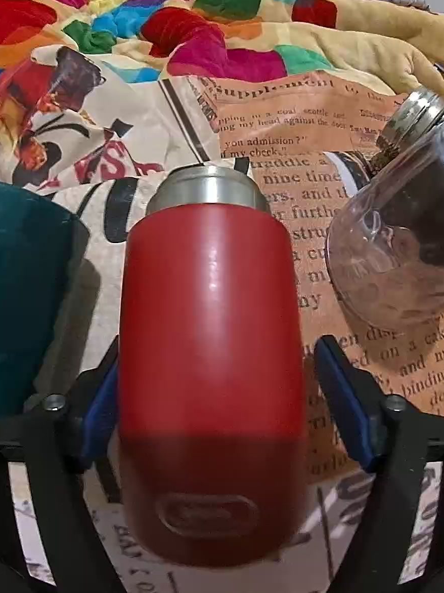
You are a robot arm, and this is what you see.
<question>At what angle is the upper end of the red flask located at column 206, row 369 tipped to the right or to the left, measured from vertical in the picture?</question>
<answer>to the left by 2 degrees</answer>
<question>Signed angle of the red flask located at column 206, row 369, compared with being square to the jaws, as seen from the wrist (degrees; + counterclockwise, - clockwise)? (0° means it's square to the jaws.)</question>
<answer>3</answer>
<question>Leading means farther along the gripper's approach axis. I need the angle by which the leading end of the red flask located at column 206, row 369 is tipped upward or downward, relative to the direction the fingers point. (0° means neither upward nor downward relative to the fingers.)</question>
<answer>upward by 56 degrees</answer>
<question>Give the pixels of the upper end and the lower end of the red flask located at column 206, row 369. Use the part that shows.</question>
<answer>column 202, row 166 and column 216, row 566</answer>
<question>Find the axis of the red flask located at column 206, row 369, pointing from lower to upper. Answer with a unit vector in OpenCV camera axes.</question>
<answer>(-0.03, -0.98, 0.21)</answer>
